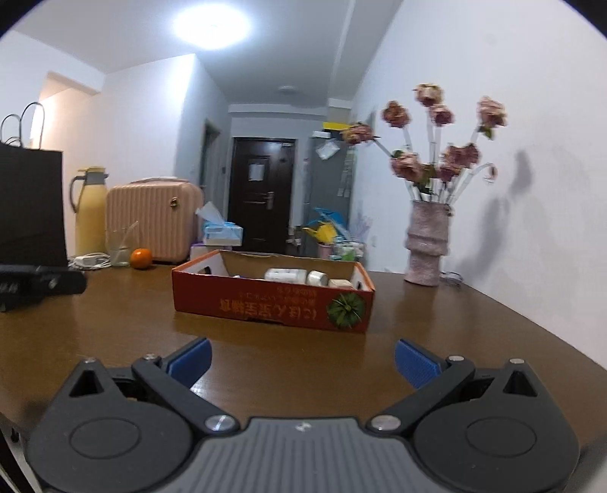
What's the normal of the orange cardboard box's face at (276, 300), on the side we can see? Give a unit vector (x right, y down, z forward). [-0.08, 0.17, -0.98]
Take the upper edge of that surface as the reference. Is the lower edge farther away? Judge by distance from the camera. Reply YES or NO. YES
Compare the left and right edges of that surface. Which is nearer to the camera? right
